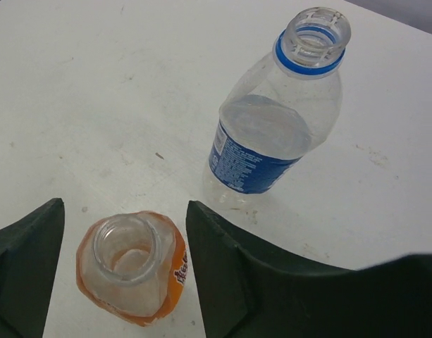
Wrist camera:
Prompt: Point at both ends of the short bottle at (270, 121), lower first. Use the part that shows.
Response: (213, 207) and (342, 13)

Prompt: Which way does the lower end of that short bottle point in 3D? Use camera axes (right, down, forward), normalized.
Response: [-0.23, 0.45, 0.86]

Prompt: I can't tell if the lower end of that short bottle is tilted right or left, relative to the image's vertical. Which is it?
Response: Left.

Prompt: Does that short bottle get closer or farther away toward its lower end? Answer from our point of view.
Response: Farther away.

